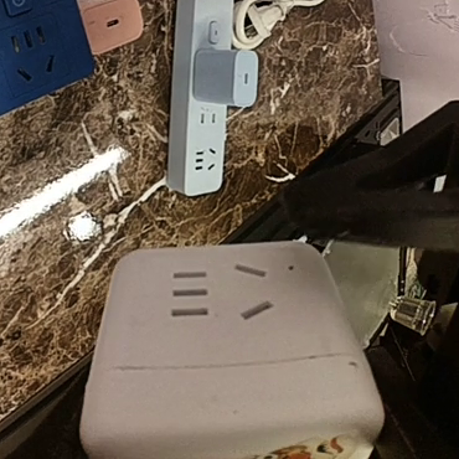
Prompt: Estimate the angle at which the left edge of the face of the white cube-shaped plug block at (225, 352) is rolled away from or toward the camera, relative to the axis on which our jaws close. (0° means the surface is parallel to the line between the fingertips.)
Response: 0°

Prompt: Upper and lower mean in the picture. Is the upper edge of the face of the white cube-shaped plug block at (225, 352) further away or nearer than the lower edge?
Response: Further away

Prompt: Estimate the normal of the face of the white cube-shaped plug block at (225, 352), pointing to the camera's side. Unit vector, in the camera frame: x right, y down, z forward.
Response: [-0.02, -0.83, -0.55]

